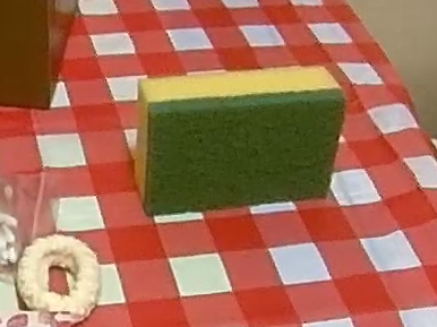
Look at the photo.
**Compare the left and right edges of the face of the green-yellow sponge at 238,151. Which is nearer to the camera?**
The left edge.

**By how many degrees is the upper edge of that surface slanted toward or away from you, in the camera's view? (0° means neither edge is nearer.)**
Toward me by 37 degrees.

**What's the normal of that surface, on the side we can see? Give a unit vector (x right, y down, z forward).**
(0.30, 0.58, -0.76)

